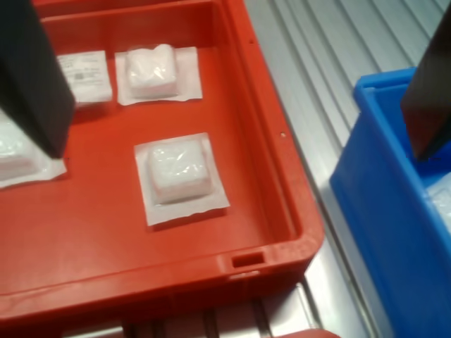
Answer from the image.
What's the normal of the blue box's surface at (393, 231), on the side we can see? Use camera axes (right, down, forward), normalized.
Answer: x=-0.97, y=0.22, z=-0.11
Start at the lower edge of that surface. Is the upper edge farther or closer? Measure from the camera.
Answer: closer
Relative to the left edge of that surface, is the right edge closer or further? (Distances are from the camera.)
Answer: closer
